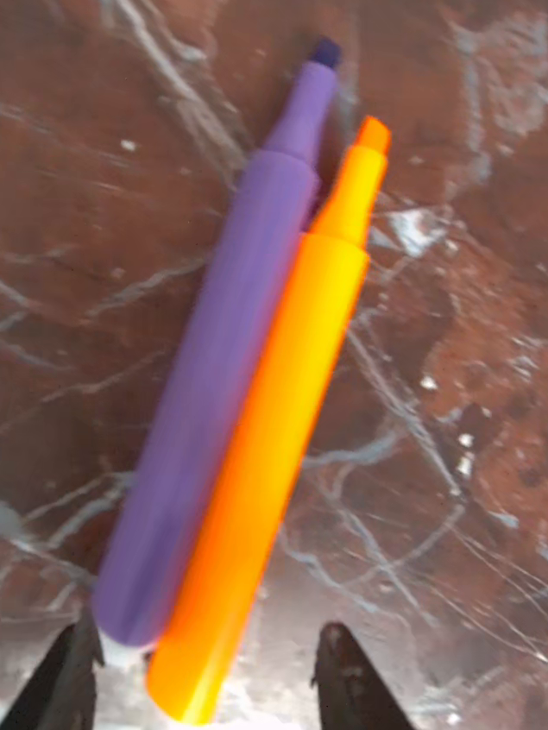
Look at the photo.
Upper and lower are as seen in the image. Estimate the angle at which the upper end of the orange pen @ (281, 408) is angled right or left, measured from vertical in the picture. 19° right
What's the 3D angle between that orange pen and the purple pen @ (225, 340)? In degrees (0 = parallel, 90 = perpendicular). 1°
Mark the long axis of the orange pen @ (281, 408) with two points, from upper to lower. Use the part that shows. (379, 120) and (174, 718)
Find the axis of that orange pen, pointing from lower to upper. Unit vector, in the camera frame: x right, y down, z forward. x=0.35, y=-0.94, z=0.03
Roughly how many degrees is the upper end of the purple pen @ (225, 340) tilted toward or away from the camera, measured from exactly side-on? 2° away
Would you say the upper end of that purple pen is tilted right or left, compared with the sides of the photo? Right
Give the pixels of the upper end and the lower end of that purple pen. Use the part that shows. (330, 40) and (119, 643)
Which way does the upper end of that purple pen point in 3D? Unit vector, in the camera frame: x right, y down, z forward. x=0.35, y=-0.94, z=0.02
